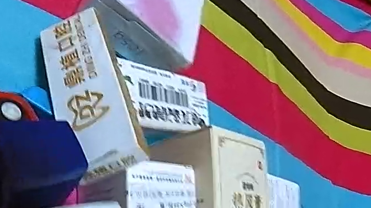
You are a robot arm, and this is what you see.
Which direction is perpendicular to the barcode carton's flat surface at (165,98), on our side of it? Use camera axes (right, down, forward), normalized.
x=0.75, y=-0.31, z=-0.59
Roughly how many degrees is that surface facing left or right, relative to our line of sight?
Right by 49°.
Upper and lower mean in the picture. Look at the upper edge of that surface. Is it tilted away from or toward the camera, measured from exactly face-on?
Away.
